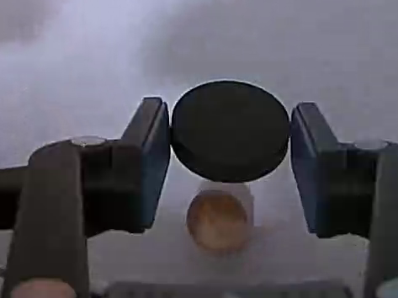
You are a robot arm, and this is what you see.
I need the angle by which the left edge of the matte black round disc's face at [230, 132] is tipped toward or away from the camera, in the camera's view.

1 degree away.

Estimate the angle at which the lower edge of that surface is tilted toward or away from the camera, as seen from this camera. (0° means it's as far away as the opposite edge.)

35 degrees toward.

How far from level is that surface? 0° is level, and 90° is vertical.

11 degrees.

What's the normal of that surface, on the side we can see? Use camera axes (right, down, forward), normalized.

x=-0.06, y=-0.55, z=-0.83

